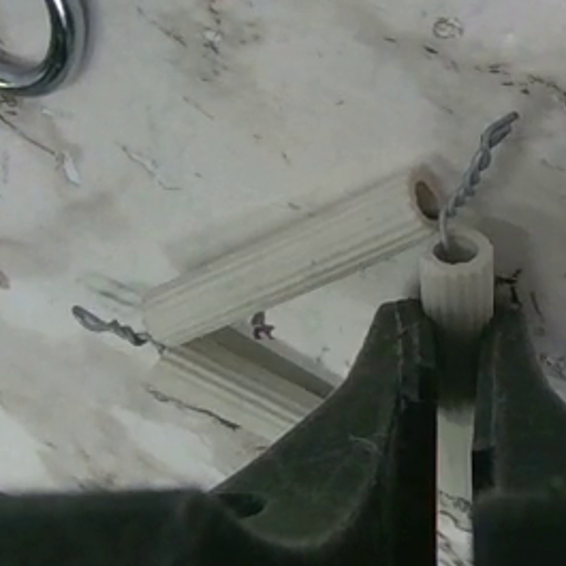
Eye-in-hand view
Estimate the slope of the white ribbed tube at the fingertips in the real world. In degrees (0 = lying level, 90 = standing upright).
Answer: 1°
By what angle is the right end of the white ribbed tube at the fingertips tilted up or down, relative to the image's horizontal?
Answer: 24° up
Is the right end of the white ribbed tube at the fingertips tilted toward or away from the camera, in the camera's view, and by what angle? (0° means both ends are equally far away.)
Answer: 39° toward
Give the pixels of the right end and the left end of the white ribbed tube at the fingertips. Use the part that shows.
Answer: <441, 195> and <144, 326>
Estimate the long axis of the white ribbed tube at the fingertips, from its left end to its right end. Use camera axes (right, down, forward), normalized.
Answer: x=0.71, y=-0.31, z=-0.63
